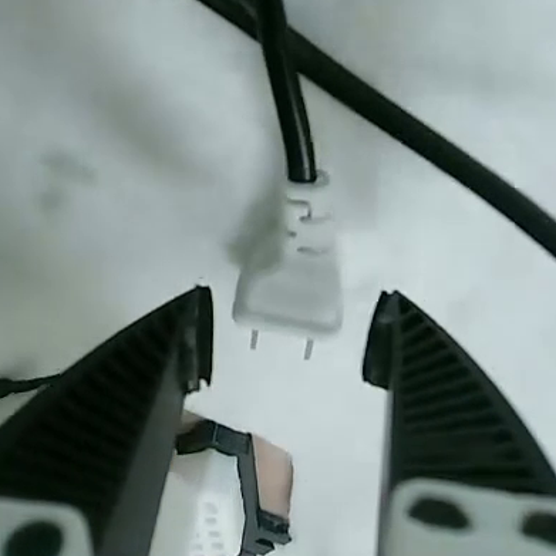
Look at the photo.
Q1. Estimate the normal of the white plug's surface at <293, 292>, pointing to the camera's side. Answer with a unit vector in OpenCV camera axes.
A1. [0.03, -0.10, -1.00]

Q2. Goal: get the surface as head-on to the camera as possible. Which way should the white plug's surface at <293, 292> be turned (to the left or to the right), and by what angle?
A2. turn it 3 deg left

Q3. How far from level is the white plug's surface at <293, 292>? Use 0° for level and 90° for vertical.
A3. 53 deg

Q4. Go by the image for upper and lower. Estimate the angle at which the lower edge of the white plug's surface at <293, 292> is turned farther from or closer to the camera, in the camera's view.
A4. 4 deg closer

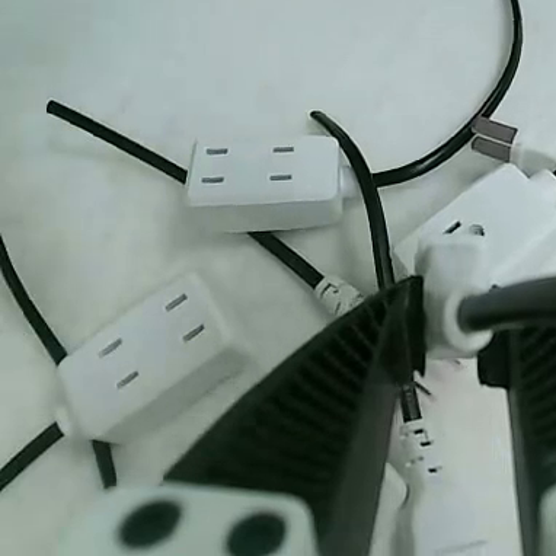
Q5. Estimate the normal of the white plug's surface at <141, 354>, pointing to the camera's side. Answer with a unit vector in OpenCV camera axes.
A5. [-0.27, -0.30, -0.92]

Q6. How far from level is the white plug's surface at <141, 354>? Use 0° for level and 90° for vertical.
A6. 6 deg

